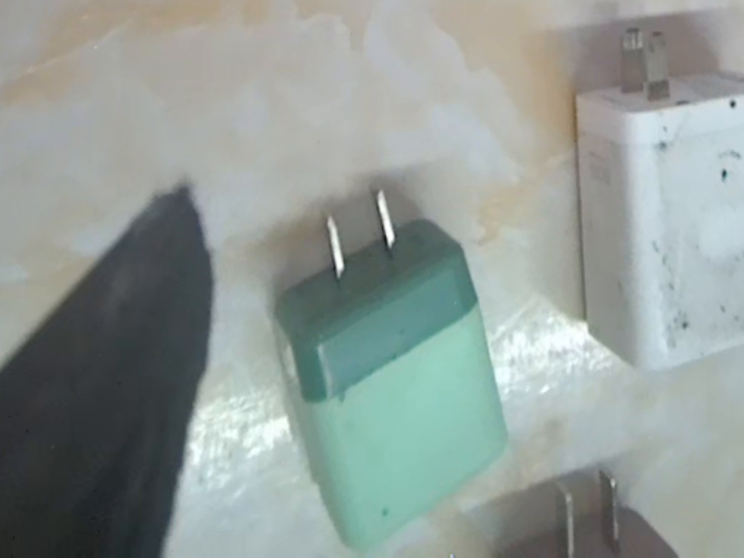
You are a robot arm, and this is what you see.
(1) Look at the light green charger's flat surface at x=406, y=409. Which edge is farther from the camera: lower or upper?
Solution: Lower
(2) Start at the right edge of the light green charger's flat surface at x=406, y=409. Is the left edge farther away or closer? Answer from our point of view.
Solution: Closer
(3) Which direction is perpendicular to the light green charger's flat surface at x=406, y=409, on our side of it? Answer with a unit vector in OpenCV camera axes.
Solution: [0.33, 0.32, -0.89]
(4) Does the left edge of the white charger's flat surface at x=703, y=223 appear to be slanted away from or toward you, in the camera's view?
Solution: Toward
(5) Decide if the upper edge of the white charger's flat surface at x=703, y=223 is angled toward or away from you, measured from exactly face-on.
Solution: Toward
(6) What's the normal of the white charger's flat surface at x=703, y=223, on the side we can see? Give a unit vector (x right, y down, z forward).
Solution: [0.30, 0.29, -0.91]
